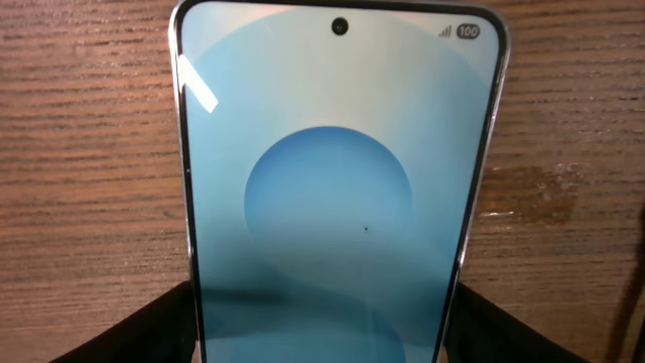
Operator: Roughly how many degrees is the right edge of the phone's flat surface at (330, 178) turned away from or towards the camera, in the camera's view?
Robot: away from the camera by 3 degrees
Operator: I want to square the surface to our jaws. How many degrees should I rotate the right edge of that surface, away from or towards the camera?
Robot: turn it towards the camera by 2 degrees
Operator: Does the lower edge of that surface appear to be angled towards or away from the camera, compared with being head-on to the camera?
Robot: away from the camera
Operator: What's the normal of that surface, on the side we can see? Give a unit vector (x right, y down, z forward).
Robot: [0.02, 0.29, -0.96]
